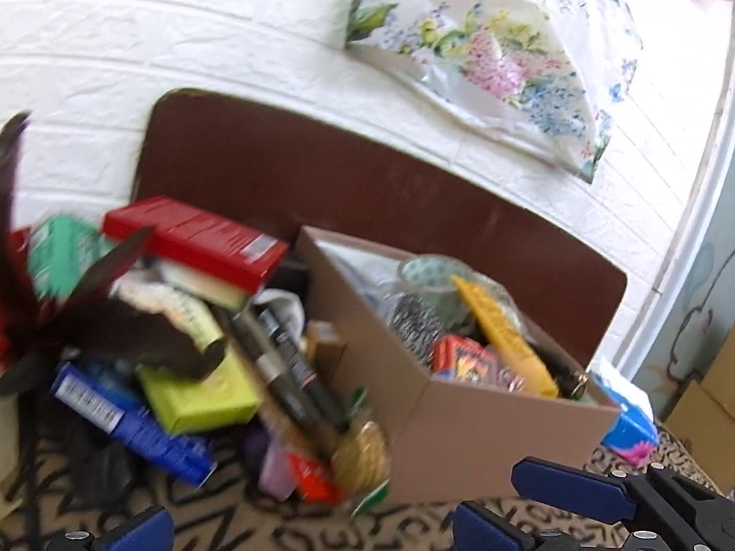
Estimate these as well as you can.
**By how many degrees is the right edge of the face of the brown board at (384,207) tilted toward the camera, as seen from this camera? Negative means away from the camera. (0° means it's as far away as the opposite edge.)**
-26

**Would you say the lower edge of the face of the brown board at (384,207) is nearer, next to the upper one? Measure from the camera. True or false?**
false

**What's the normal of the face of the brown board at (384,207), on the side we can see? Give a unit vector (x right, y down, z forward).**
(0.40, 0.34, -0.85)

